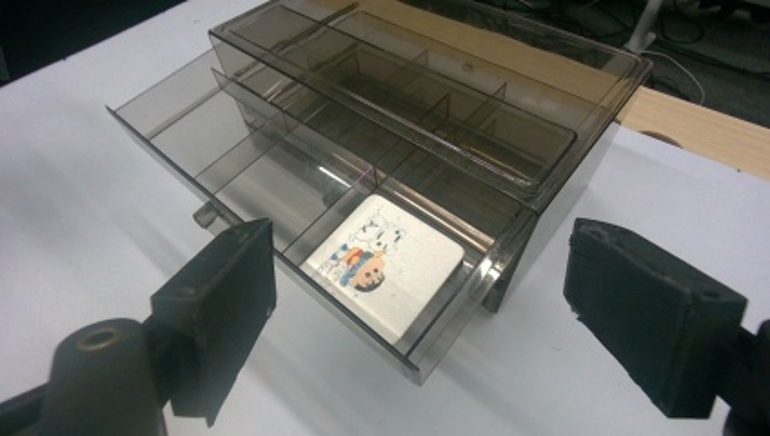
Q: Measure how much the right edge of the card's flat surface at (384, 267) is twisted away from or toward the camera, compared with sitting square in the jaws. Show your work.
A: Normal (right, down, forward): [-0.09, -0.53, -0.84]
Line between the fingertips: [1.00, 0.01, 0.01]
Result: 6° toward
